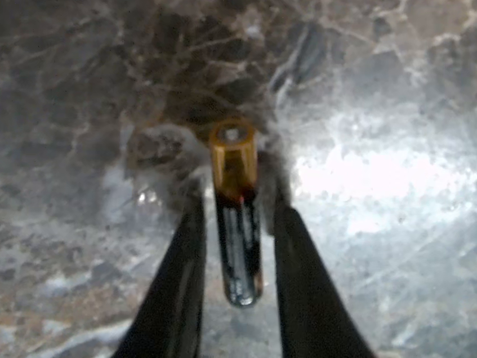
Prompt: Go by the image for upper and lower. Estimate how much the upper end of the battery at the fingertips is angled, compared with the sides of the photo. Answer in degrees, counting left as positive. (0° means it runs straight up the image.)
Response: 5

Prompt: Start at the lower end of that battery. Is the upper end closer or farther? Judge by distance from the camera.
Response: closer

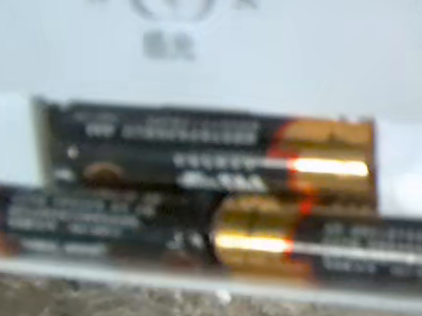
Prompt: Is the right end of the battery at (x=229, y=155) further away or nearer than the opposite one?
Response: nearer

